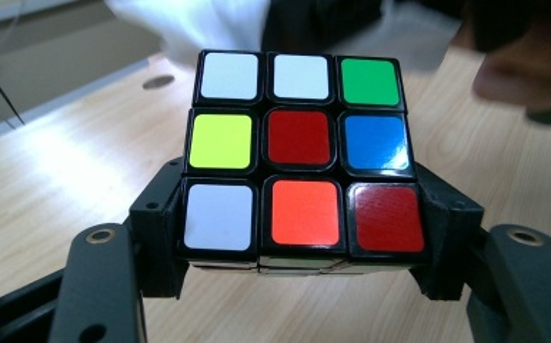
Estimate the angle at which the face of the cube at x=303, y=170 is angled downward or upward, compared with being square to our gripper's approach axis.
34 degrees up.
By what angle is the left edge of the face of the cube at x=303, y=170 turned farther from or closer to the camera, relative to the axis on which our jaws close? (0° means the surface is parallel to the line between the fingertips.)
1 degree farther.
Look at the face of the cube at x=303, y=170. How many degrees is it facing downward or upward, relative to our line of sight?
17 degrees up.
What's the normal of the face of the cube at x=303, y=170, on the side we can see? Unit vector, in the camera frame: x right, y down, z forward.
(0.05, -0.28, -0.96)
